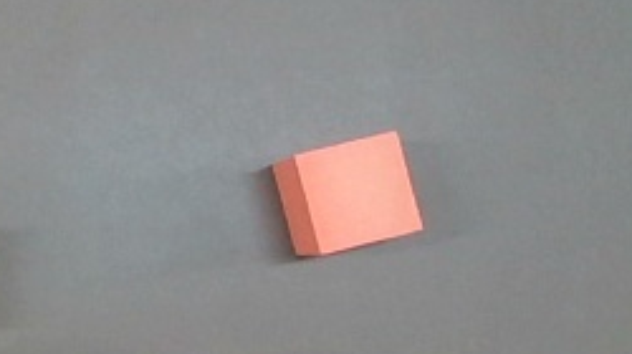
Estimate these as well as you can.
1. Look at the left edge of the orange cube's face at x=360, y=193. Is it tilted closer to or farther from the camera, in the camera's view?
Closer
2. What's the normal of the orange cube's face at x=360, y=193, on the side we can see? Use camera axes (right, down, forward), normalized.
x=0.25, y=-0.08, z=-0.97
